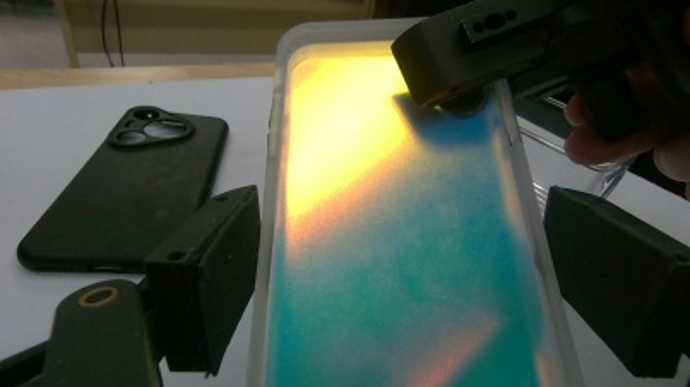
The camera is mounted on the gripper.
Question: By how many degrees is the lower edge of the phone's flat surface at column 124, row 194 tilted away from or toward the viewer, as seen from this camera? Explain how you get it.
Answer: Normal (right, down, forward): (0.16, -0.80, -0.59)
Result: Toward the viewer by 53 degrees.

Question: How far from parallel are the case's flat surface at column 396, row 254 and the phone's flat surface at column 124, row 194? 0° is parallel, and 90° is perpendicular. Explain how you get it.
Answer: Normal (right, down, forward): (-0.09, -0.39, -0.92)
Other normal: (0.16, -0.80, -0.59)
Result: 34 degrees.

